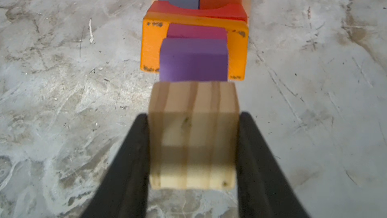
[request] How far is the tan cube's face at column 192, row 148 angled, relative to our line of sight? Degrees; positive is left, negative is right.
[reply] 1
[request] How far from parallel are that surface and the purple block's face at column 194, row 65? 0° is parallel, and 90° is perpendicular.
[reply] 4°.
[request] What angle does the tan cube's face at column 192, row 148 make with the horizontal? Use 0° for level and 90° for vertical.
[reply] 1°.
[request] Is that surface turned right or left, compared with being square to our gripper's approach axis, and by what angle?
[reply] 1° left.
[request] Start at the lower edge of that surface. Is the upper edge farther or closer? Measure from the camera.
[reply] Closer.
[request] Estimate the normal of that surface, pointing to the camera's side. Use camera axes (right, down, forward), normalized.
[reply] [-0.01, 0.54, -0.84]
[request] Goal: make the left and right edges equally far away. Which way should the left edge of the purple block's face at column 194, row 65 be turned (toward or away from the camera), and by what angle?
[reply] Turn it 3° toward the camera.
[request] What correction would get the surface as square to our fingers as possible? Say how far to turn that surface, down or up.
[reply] Turn it 22° down.
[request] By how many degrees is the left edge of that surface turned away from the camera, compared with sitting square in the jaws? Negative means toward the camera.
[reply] 3
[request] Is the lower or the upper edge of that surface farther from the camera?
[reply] The lower edge.
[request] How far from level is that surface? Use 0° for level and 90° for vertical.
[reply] 3°.
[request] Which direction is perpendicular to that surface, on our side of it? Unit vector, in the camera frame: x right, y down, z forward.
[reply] [-0.05, 0.50, -0.87]
